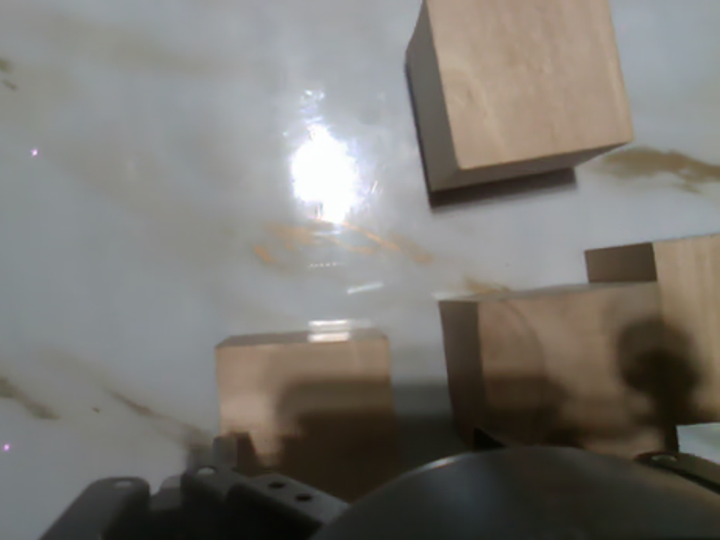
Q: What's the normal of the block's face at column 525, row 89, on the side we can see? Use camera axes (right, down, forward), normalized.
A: (0.08, -0.01, -1.00)
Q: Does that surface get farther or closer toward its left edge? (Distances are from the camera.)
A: closer
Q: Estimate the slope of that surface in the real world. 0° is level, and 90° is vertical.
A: 1 degree
